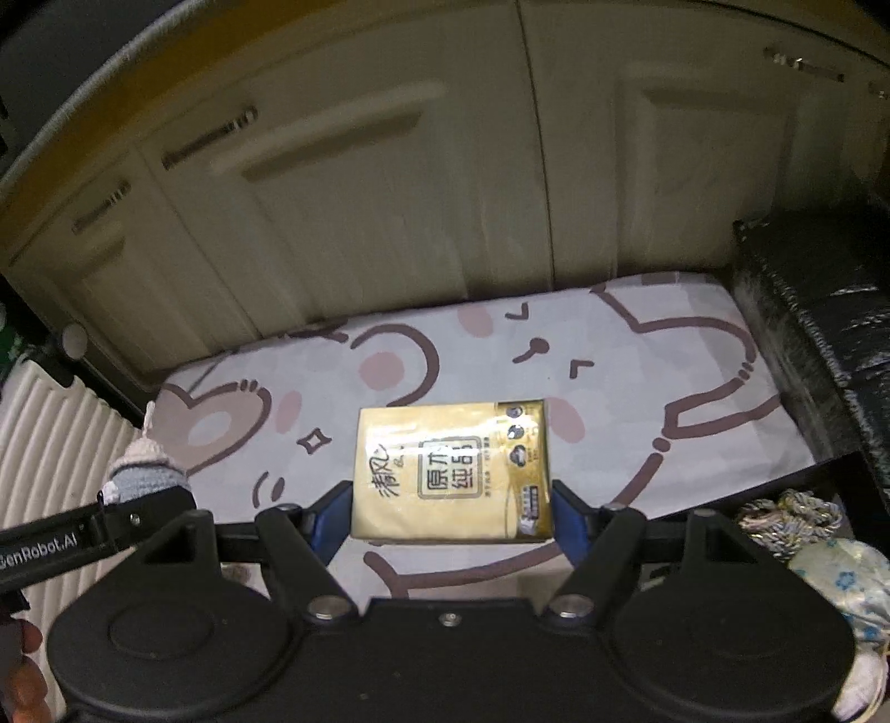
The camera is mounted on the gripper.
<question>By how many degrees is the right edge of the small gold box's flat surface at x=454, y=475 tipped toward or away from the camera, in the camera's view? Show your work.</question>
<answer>Normal (right, down, forward): [-0.14, -0.51, -0.85]
Result: 7 deg toward the camera</answer>
